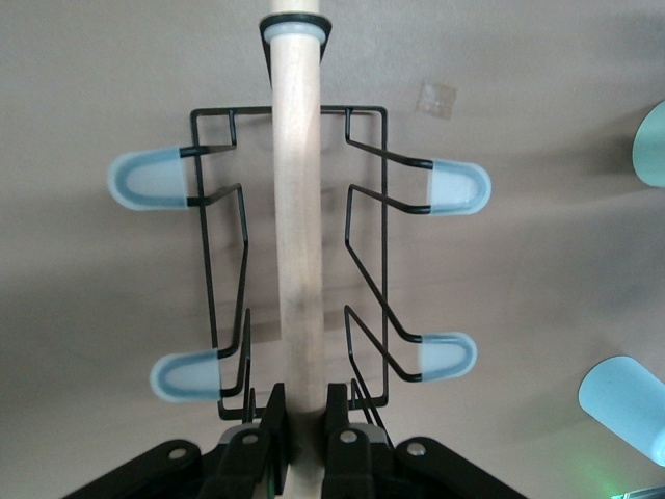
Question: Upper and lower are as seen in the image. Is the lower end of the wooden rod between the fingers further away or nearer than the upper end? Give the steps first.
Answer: Ends: lower <309, 498>; upper <291, 34>
Axis, upper to lower (right, down, forward): [0.02, 0.98, 0.20]
Result: Further away

